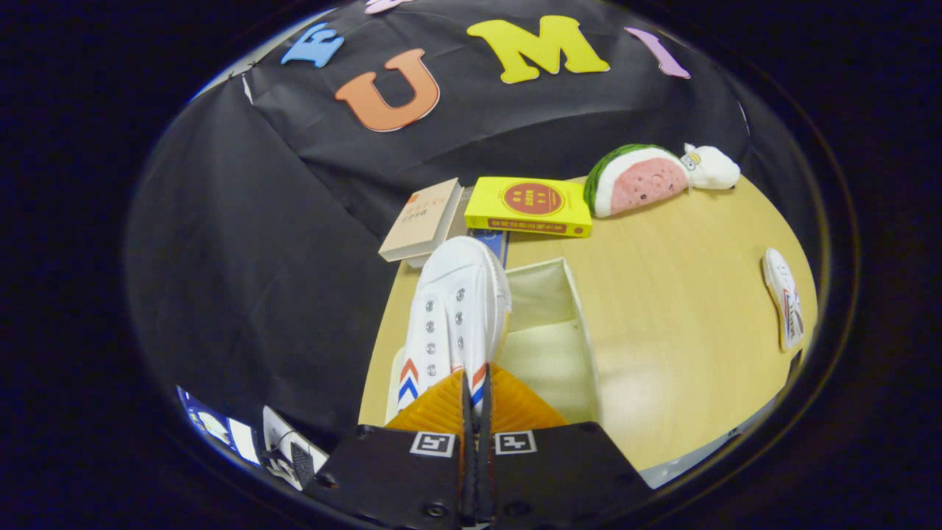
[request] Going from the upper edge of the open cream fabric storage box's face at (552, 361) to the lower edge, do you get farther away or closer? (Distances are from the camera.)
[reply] closer
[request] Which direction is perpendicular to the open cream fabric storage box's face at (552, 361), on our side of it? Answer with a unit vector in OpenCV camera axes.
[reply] (-0.42, -0.56, -0.71)
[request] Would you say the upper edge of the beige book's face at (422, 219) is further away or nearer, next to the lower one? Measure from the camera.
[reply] further away
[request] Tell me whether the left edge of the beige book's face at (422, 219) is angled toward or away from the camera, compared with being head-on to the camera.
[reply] away from the camera
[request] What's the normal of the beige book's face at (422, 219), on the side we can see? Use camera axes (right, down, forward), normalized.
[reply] (-0.44, -0.58, -0.68)
